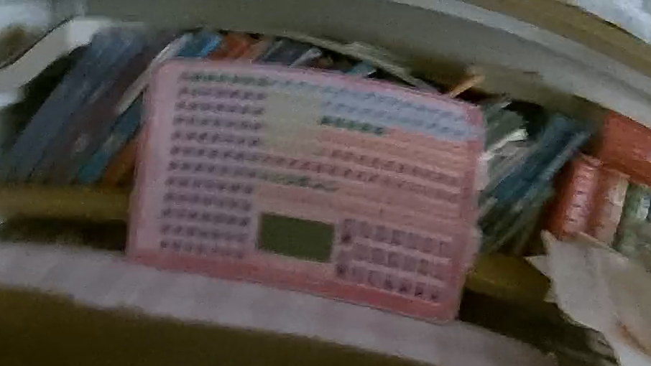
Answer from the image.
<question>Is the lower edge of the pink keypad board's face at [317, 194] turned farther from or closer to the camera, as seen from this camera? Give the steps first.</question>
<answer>Normal (right, down, forward): (-0.01, -0.16, -0.99)
Result: closer</answer>
